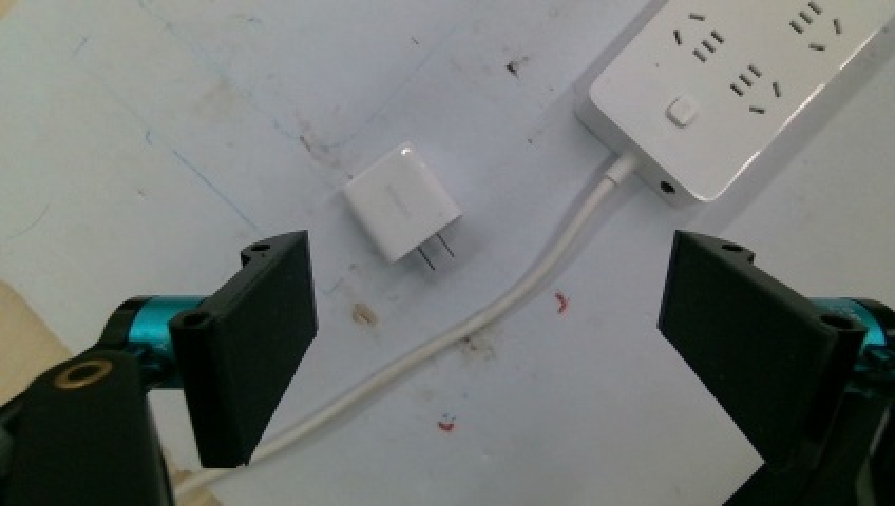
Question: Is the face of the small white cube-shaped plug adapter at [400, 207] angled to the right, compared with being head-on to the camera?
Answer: no

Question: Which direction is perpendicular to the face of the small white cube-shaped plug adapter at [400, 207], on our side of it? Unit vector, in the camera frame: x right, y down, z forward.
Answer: x=-0.13, y=0.10, z=-0.99

